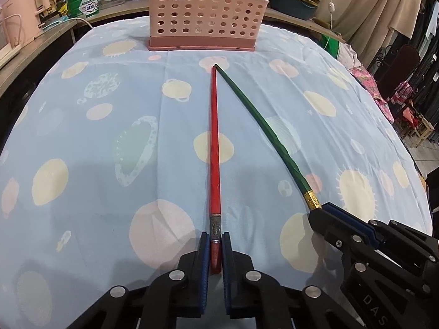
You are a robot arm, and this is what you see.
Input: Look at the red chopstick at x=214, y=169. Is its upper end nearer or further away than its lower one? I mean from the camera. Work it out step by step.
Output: Ends: upper x=213, y=66; lower x=215, y=273
Axis, lower to upper (right, down, forward): x=-0.02, y=-0.83, z=0.55
Result: Further away.
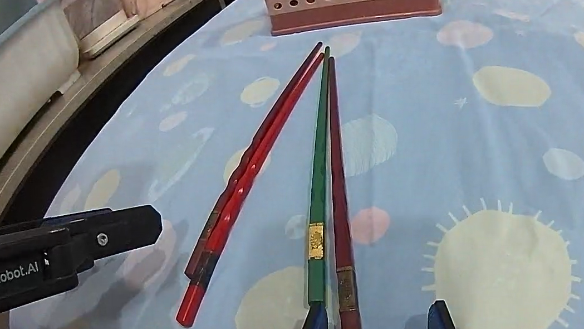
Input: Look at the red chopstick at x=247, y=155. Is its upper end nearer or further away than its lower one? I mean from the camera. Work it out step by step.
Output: Ends: upper x=322, y=42; lower x=186, y=276
Axis, lower to upper (right, down, forward): x=0.33, y=-0.71, z=0.62
Result: Further away.
